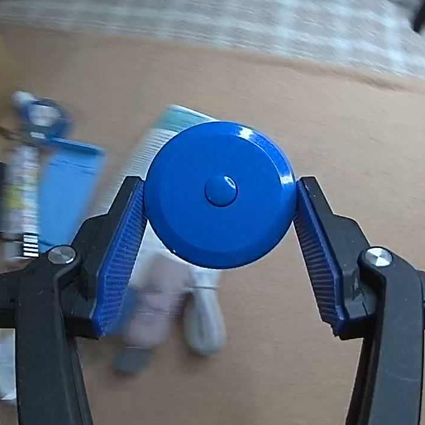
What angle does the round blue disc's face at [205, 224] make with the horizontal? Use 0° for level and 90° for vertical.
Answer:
14 deg.
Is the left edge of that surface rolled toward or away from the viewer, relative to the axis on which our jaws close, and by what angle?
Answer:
Away by 2 deg.
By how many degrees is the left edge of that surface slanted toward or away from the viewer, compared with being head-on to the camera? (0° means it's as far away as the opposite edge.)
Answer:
Away by 4 deg.
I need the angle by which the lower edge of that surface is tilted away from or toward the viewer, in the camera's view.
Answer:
Toward by 2 deg.
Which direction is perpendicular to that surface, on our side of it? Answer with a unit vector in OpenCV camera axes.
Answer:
x=-0.05, y=-0.07, z=-1.00
